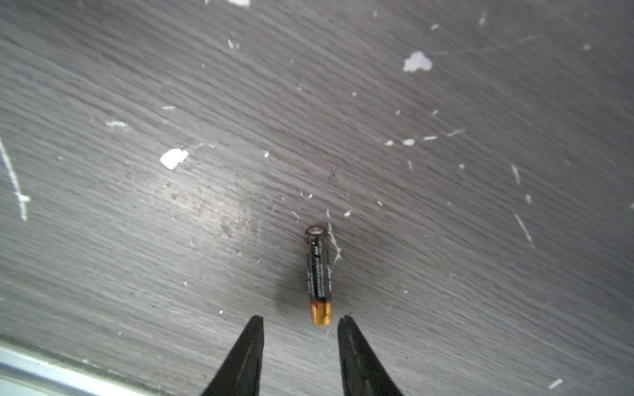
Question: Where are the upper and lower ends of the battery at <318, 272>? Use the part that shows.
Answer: <314, 225> and <323, 326>

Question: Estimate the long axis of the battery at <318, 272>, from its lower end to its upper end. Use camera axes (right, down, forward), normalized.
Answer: (-0.09, -0.98, -0.18)

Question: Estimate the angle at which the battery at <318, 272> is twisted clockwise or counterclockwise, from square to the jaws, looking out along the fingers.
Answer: 6 deg CCW

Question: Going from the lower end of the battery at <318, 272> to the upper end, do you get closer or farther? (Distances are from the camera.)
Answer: closer

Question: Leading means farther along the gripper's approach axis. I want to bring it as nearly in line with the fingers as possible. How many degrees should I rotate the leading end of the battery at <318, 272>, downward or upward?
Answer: turn it 74 deg down

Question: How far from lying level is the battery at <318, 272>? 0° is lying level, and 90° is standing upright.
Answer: 4 deg

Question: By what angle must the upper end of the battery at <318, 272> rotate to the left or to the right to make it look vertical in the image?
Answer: turn it 5 deg right

